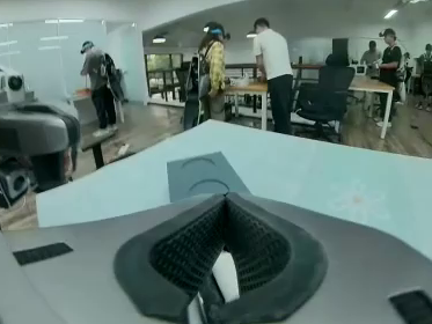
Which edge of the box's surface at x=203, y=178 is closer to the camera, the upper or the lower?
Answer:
Lower.
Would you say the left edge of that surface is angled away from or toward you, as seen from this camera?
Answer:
Away.
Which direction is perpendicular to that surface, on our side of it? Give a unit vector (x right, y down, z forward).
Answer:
[-0.11, -0.82, -0.56]
